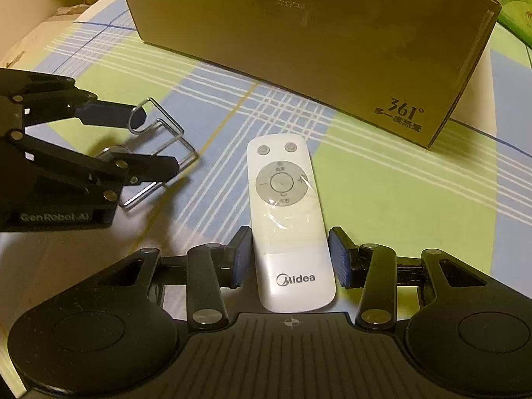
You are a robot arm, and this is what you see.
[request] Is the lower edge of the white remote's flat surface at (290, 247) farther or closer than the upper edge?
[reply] Closer
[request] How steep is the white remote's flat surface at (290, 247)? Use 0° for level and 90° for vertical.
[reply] 1 deg
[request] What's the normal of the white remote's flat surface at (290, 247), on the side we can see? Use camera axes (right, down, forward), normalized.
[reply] (-0.07, -0.45, -0.89)
